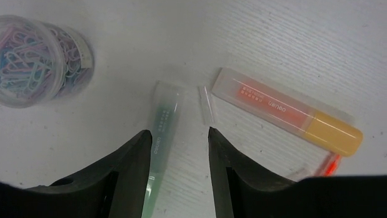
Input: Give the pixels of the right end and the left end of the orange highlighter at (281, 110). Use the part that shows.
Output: (357, 148) and (217, 79)
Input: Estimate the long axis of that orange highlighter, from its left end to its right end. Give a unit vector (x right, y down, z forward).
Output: [0.90, 0.44, -0.03]
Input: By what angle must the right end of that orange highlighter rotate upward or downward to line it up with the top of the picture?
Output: Turn it 26 degrees upward.
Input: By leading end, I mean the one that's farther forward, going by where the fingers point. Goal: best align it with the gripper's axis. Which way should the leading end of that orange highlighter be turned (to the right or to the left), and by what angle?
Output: Turn it 67 degrees to the right.
